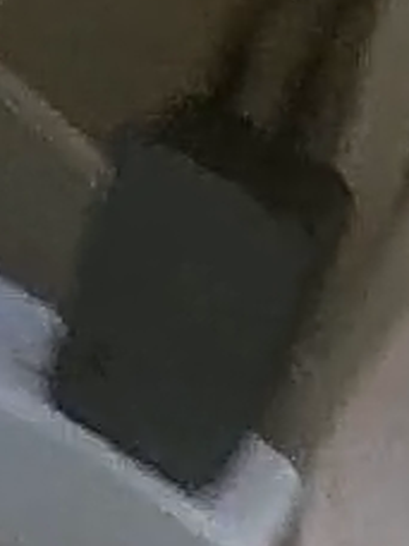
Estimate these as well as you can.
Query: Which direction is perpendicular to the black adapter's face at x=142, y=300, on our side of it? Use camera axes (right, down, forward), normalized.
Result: [-0.27, 0.33, -0.91]
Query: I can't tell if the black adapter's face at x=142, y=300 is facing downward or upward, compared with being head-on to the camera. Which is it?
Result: downward
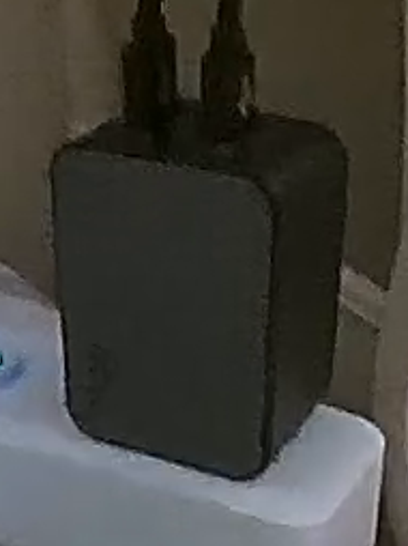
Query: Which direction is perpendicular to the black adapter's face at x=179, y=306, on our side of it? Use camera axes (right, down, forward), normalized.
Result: [-0.35, 0.40, -0.85]
